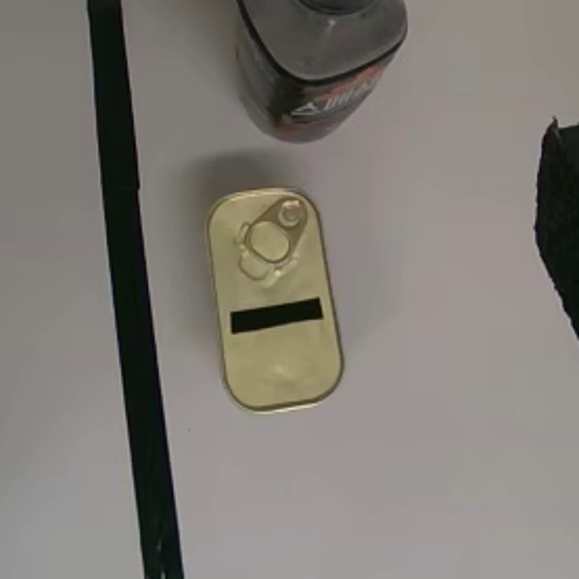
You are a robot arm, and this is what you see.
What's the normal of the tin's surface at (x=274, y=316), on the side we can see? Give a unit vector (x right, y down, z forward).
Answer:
(0.08, -0.13, -0.99)
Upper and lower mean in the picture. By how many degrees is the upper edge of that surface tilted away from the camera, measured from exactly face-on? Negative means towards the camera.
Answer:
6
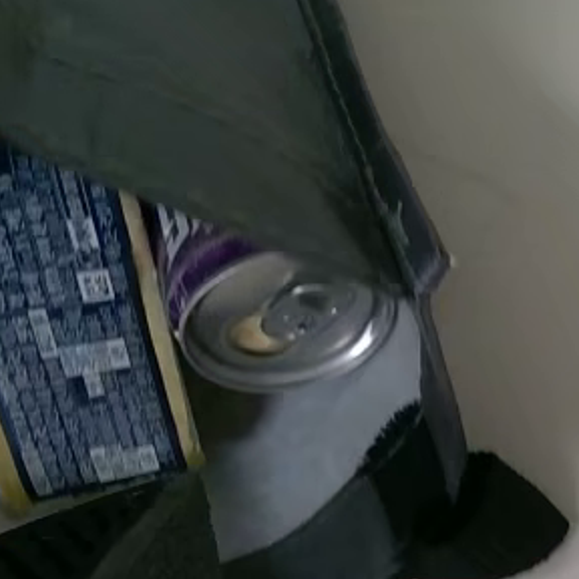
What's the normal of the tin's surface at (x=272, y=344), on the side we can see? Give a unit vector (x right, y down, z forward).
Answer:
(0.16, 0.67, -0.72)
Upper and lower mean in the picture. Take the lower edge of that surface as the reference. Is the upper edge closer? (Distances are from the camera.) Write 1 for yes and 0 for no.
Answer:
1
